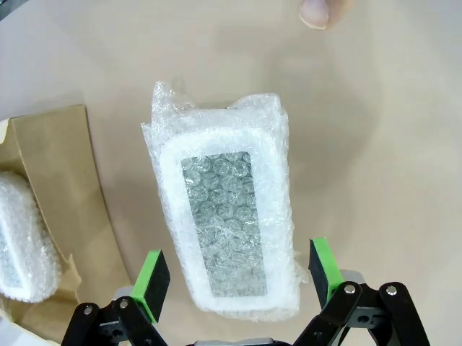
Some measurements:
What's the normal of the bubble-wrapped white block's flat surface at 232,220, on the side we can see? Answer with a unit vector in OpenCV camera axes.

[-0.07, 0.32, -0.94]

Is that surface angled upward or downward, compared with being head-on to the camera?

Downward

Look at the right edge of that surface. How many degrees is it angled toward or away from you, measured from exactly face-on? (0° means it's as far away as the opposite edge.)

Toward me by 4°

